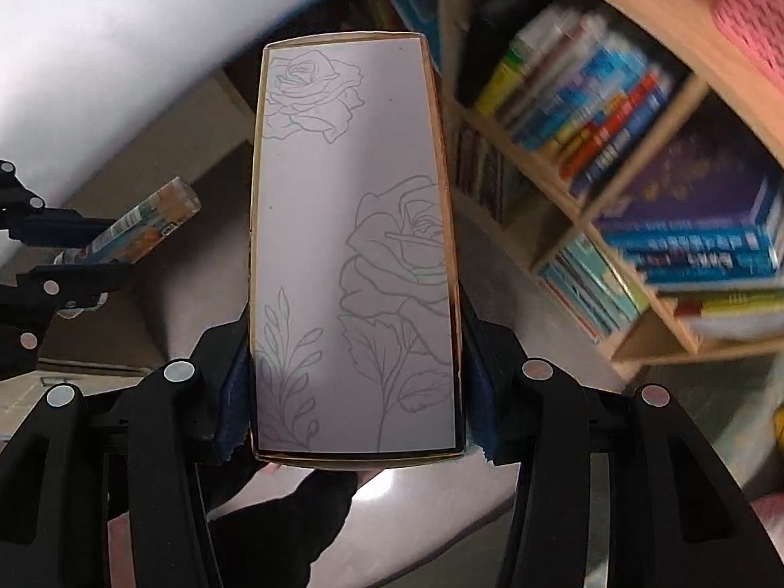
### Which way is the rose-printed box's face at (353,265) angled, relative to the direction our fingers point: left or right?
Left.

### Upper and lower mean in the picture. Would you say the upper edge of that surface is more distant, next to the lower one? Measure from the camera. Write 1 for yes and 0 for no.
1

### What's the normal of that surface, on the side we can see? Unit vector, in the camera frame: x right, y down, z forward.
(-0.05, -0.12, -0.99)

